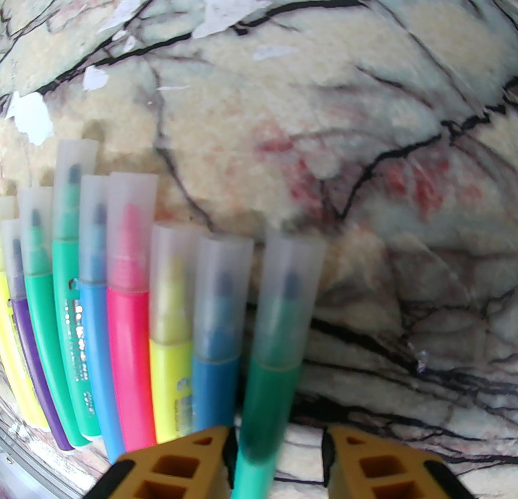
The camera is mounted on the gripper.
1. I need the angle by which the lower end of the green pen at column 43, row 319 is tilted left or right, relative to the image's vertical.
9° right
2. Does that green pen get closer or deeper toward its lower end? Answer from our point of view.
deeper
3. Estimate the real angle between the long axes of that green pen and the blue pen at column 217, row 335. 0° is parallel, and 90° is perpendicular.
4°
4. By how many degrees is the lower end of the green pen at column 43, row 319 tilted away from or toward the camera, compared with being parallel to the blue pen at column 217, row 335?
3° toward the camera
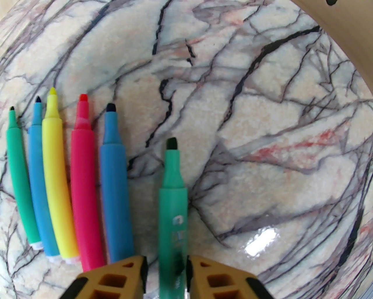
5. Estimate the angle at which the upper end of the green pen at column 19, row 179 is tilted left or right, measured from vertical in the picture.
10° left
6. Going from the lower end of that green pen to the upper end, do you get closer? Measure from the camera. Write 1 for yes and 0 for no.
0
